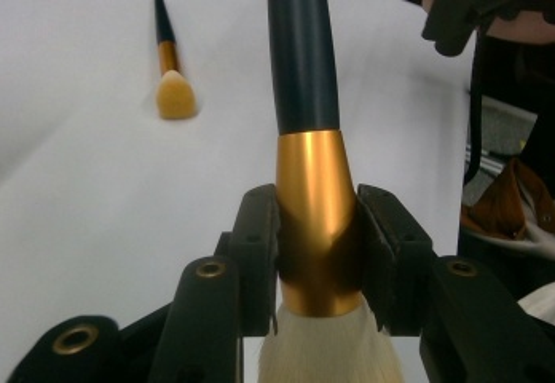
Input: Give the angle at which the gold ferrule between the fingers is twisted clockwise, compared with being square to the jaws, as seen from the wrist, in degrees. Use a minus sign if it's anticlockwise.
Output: -3
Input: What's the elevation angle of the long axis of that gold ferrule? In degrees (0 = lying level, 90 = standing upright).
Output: 34 degrees
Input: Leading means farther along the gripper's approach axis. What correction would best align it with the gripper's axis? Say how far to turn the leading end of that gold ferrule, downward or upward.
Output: Turn it down by 74 degrees
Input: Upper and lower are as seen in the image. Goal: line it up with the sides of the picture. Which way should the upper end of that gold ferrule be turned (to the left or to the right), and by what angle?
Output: Turn it right by 3 degrees
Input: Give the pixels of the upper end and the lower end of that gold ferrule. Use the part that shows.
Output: (313, 132) and (322, 316)
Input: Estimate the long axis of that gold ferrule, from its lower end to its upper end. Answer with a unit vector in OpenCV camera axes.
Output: [-0.05, -1.00, -0.02]
